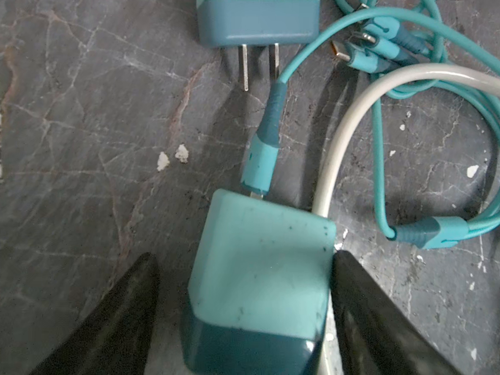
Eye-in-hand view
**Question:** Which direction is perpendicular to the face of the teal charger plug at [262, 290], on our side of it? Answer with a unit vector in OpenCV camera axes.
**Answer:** (0.28, 0.06, -0.96)

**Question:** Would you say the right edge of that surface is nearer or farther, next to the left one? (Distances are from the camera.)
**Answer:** Farther

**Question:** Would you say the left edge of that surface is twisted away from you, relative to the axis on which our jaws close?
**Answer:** No

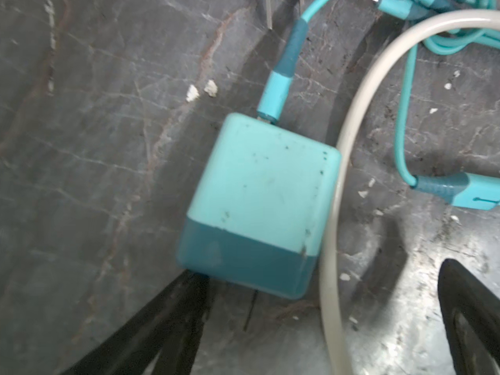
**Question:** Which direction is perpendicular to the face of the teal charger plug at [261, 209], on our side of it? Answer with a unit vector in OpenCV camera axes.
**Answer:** (-0.13, 0.09, -0.99)

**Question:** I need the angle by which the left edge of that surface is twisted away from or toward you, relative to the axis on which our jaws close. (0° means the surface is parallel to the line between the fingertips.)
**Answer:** 8° toward me

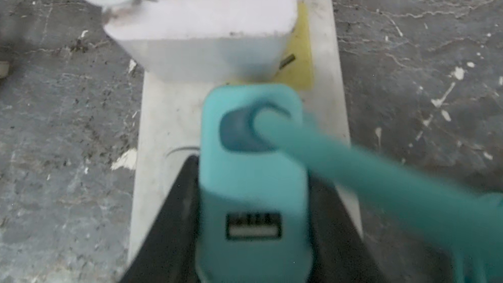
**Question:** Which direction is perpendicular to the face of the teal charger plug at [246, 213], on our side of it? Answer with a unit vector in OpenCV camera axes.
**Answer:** (-0.04, 0.12, -0.99)

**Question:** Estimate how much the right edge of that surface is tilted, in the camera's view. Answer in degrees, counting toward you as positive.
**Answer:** 3

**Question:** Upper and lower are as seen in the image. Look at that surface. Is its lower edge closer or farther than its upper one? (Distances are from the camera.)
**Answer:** Farther

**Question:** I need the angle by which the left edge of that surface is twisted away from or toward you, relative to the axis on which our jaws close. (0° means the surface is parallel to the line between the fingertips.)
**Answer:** 2° away from me

